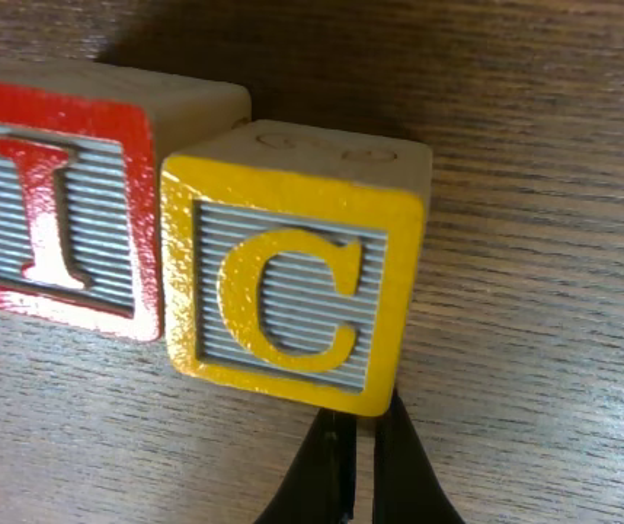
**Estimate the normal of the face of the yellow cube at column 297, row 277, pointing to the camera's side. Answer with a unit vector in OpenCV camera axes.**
x=-0.23, y=0.40, z=-0.89

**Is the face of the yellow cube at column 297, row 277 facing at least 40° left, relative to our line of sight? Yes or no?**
No.

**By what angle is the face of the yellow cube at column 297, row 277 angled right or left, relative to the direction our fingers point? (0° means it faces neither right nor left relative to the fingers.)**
Left by 9°.

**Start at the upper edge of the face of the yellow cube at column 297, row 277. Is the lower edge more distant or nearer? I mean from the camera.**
More distant.

